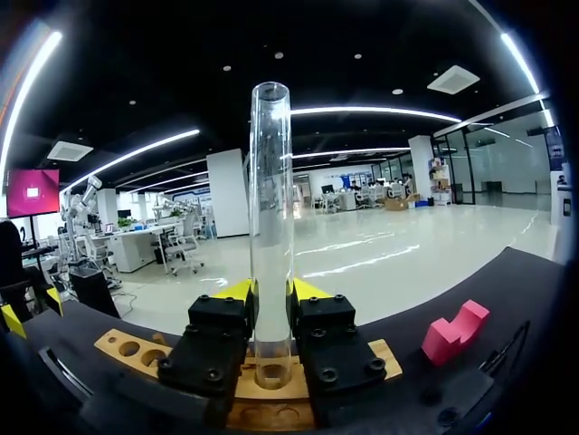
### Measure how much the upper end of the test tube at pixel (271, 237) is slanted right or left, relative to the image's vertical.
0 deg

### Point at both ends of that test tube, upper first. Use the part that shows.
(272, 82) and (273, 389)

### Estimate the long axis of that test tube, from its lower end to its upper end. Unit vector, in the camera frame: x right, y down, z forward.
[-0.01, -1.00, 0.04]

